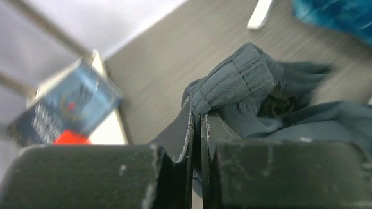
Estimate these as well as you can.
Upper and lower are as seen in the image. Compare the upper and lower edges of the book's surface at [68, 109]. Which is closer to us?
the lower edge
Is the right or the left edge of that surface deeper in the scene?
the left edge
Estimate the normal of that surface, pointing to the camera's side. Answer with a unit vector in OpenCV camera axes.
(-0.26, -0.30, -0.92)
